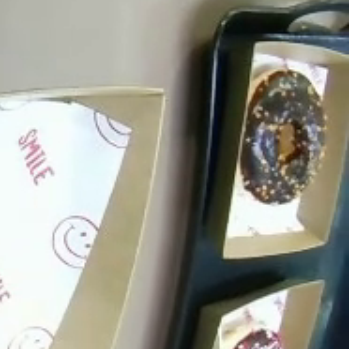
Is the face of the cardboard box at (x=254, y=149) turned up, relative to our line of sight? nope
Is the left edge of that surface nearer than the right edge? yep
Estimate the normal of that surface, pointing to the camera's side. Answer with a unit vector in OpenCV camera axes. (0.67, 0.30, -0.68)
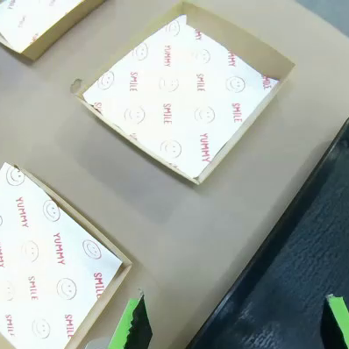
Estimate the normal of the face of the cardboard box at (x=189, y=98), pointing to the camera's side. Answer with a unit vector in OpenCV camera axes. (-0.05, -0.29, -0.96)
